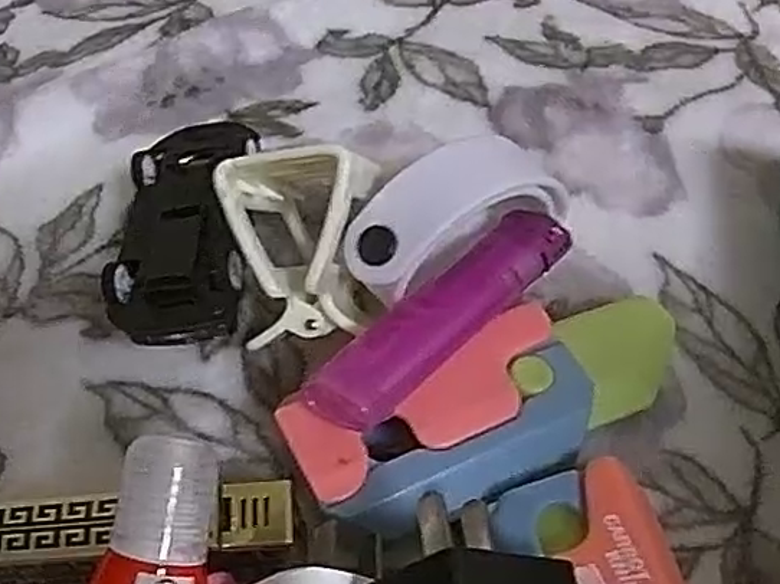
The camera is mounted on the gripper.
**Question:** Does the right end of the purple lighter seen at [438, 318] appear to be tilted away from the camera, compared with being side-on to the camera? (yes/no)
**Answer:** yes

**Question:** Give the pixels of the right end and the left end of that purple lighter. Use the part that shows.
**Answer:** [554, 216] and [322, 423]

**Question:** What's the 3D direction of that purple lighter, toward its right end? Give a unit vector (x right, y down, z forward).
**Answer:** [0.64, -0.55, 0.53]

